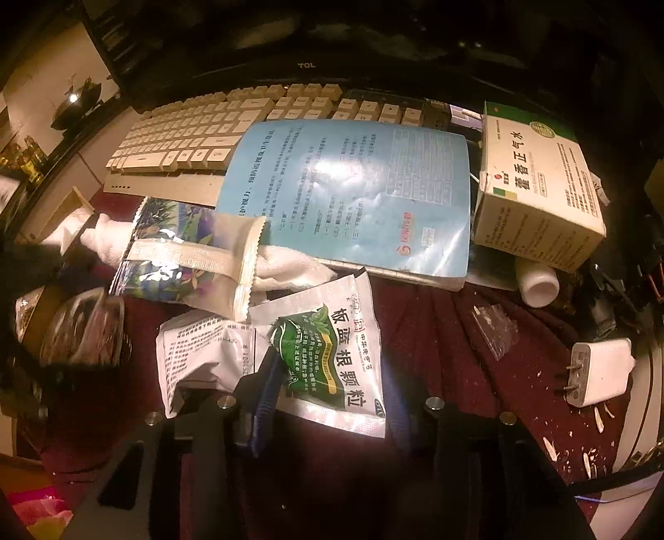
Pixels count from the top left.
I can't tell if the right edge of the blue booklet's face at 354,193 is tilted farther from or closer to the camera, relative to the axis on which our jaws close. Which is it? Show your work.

Normal (right, down, forward): x=-0.21, y=-0.20, z=-0.96
Line between the fingertips: x=1.00, y=0.00, z=0.02
Result: closer

